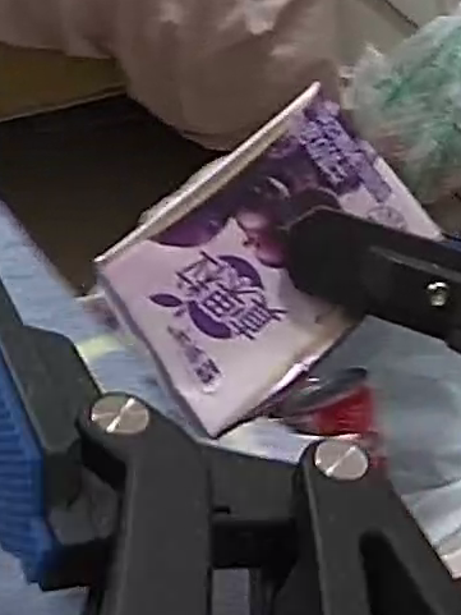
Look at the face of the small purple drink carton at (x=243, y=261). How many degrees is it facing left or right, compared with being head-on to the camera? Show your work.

Normal (right, down, forward): x=0.11, y=-0.15, z=-0.98
Result: 7° right

